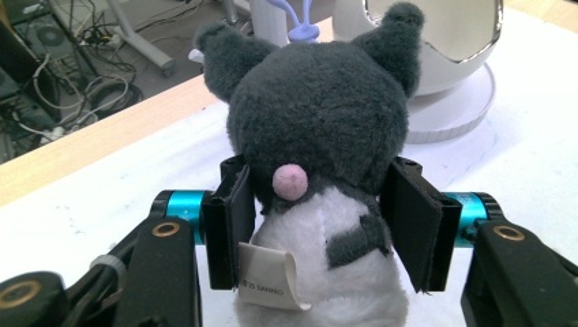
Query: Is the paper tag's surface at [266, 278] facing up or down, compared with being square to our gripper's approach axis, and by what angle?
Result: up by 5°
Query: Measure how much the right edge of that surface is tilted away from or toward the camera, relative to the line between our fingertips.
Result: toward by 22°
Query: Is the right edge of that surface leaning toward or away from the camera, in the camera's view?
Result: toward
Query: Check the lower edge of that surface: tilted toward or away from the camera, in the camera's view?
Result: away
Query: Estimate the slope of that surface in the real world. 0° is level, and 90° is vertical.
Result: 50°
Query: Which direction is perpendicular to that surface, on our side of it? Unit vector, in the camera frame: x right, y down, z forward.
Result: (-0.37, 0.20, -0.91)
